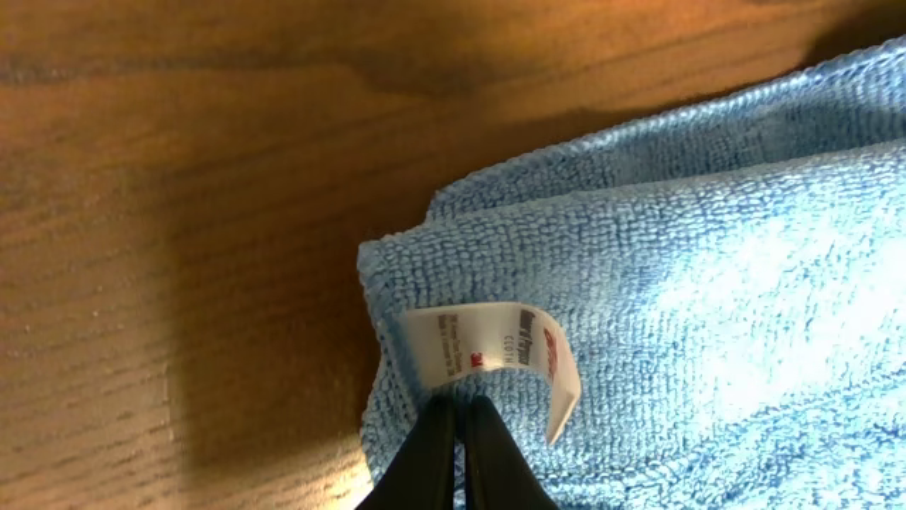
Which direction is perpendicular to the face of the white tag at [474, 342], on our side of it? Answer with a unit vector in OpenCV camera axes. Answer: x=0.11, y=0.13, z=-0.99
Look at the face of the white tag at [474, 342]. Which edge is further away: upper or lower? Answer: Lower
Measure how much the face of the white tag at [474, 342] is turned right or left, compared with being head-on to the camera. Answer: 10 degrees right
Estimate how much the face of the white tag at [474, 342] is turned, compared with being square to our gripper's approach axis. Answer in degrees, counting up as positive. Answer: 19
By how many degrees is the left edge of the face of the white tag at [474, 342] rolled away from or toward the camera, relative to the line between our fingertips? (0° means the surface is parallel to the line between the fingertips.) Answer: 7 degrees toward
